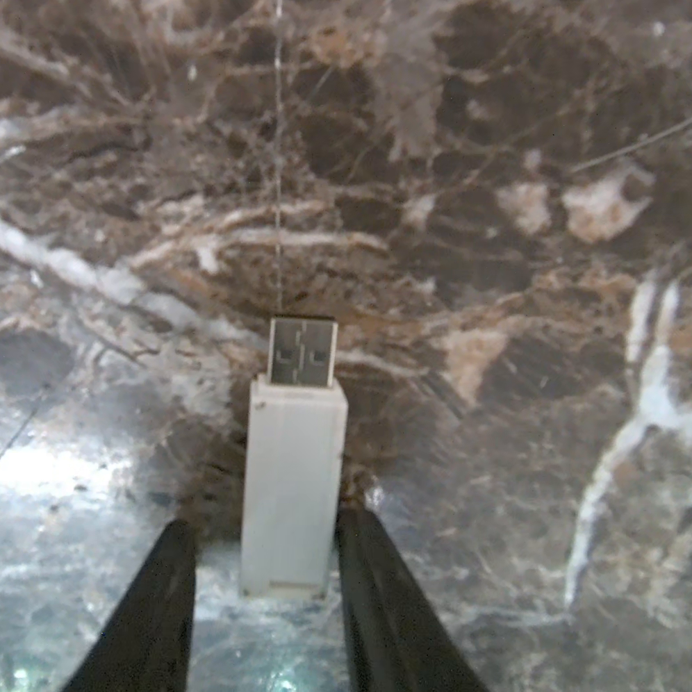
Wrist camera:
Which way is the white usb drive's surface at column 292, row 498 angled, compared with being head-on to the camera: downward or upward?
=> Down
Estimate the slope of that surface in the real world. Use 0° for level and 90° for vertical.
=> 2°
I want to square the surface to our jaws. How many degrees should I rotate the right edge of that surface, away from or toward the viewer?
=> Turn it toward the viewer by 1°
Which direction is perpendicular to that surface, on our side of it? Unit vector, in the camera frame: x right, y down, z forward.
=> [0.16, 0.33, -0.93]
